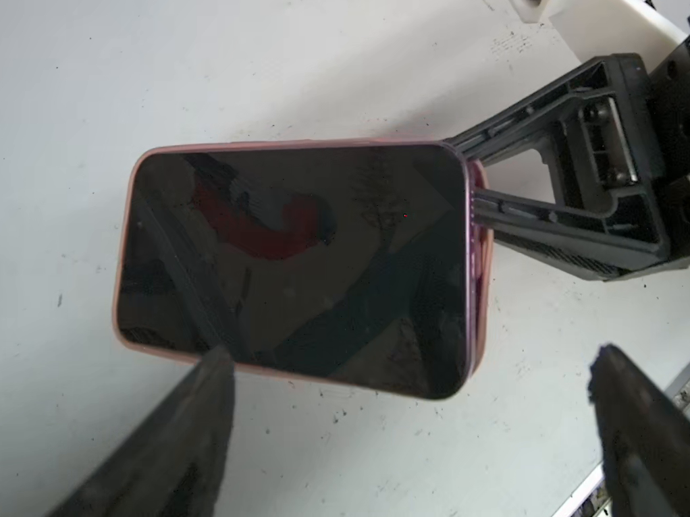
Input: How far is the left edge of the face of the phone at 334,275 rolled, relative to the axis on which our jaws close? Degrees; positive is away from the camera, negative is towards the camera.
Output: 19
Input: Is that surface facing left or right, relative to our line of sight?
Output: Left.
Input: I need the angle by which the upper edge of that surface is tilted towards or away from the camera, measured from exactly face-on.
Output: 6° towards the camera.
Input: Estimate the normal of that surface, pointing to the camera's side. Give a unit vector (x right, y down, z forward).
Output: x=-0.44, y=0.07, z=-0.90
